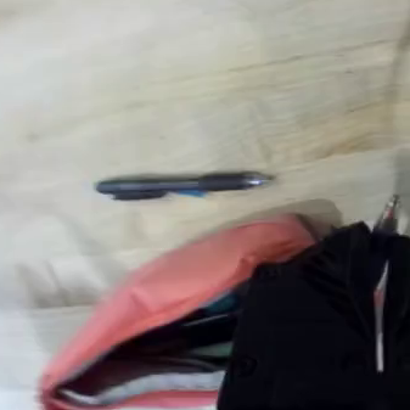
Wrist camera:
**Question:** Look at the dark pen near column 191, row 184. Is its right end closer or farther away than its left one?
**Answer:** Closer.

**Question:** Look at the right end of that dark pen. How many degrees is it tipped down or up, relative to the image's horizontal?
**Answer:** 4° up.

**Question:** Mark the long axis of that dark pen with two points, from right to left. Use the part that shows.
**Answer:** column 273, row 178 and column 96, row 192

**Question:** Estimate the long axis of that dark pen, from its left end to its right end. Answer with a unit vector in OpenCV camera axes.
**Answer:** [0.78, -0.05, -0.63]

